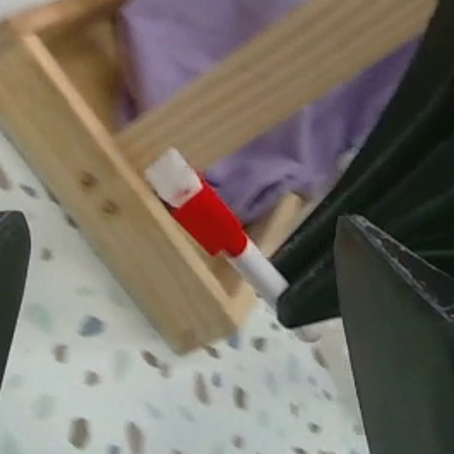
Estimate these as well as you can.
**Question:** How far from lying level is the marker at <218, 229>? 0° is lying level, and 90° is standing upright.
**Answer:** 17°.

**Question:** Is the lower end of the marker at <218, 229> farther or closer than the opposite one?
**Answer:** Farther.

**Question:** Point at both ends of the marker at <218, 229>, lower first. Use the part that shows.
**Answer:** <283, 299> and <154, 162>

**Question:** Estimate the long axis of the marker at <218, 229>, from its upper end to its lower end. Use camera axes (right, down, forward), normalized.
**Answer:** [0.40, 0.44, 0.80]

